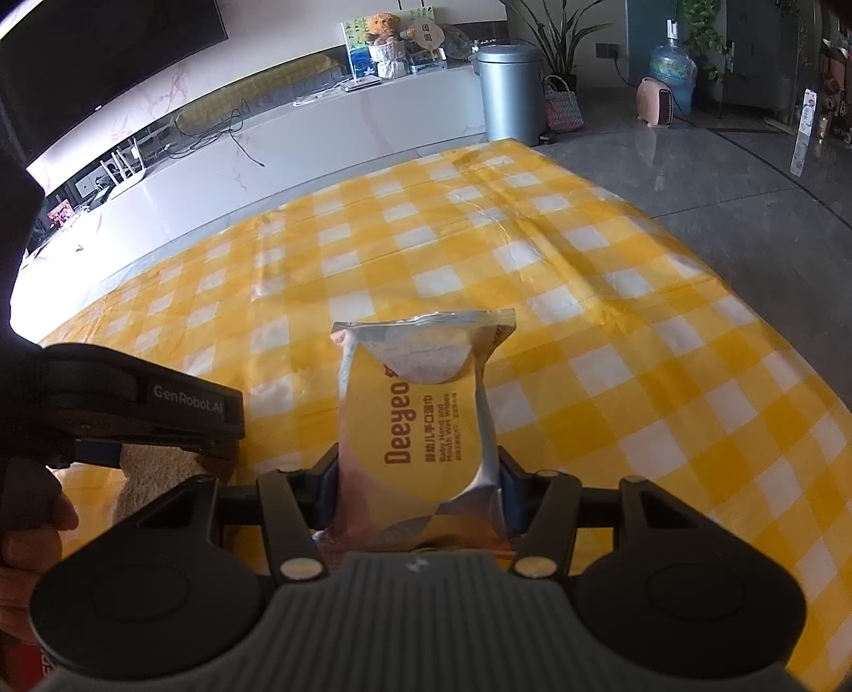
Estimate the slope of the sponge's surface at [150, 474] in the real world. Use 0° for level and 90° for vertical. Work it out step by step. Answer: Normal (right, down, forward): (-0.16, -0.66, -0.73)
Up: (-0.15, -0.65, -0.74)
Result: 1 degree
